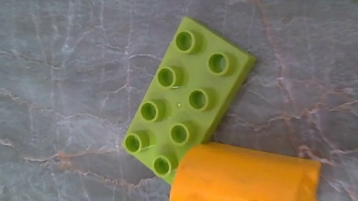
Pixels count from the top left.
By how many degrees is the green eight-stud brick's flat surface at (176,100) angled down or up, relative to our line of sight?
4° down
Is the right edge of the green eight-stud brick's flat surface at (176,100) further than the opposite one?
no
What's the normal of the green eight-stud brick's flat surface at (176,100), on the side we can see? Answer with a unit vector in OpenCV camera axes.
(-0.51, 0.06, -0.86)
